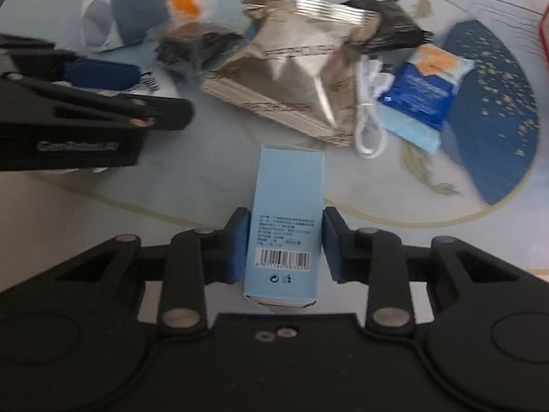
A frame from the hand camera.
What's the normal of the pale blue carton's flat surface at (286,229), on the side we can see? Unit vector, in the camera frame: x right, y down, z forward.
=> (0.01, -0.36, -0.93)
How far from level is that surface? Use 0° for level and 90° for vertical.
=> 2°
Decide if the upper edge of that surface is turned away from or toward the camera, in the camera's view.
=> away
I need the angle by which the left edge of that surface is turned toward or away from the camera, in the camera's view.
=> 3° toward
